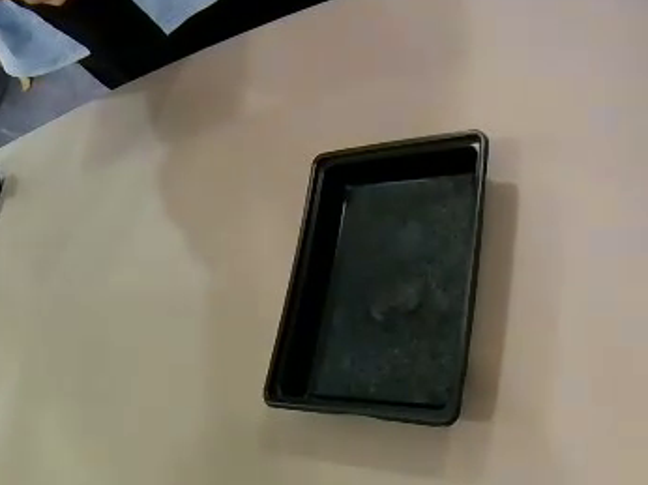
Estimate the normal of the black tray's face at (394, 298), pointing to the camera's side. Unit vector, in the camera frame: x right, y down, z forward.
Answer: [-0.52, -0.45, -0.73]
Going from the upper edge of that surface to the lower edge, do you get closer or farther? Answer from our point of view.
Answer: closer
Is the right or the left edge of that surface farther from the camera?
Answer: the left edge
